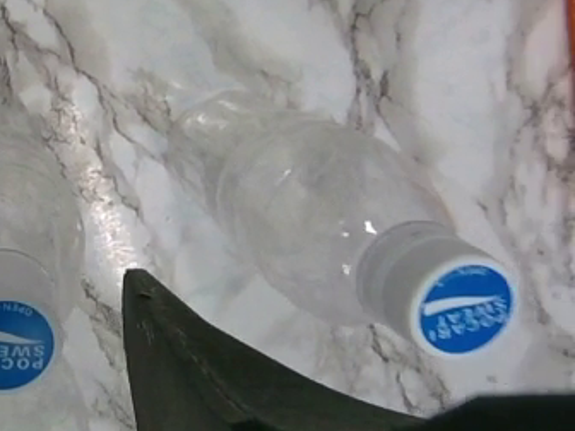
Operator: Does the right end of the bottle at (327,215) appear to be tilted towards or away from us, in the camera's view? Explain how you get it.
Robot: Ends: right (491,342); left (188,108)
Axis, left to right (right, down, forward): x=0.46, y=0.41, z=-0.79
Result: Towards us.
